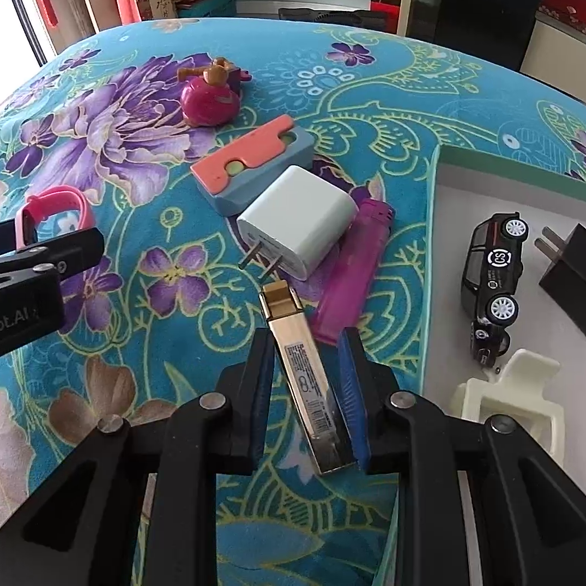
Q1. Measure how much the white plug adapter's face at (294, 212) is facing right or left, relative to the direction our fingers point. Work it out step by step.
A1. Normal (right, down, forward): [-0.02, -0.37, -0.93]
Fingers: [0.02, -0.37, 0.93]
Result: 0°

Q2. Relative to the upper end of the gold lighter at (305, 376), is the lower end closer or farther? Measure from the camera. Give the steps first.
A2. Ends: lower (338, 468); upper (273, 281)
Axis, upper to lower (right, down, forward): [0.29, 0.83, -0.47]
Result: closer

